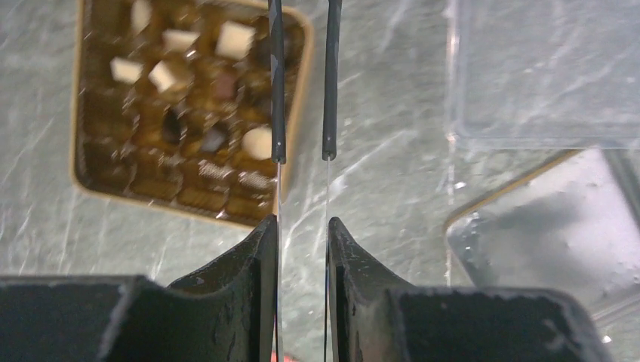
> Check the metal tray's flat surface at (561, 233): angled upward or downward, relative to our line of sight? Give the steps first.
Normal (right, down, forward): [-0.04, 0.20, -0.98]
Result: Downward.
